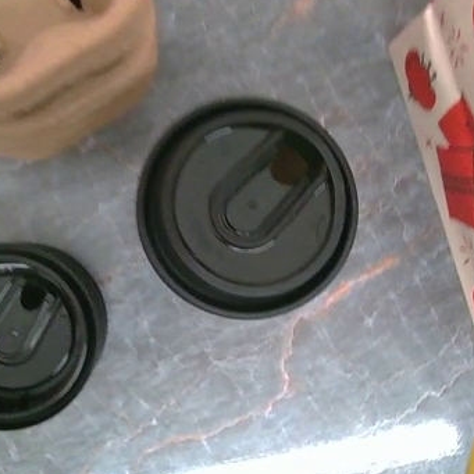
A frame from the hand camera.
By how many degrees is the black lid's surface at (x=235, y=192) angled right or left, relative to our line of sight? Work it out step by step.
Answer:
Normal (right, down, forward): [0.16, -0.07, -0.98]
Result: Right by 9°
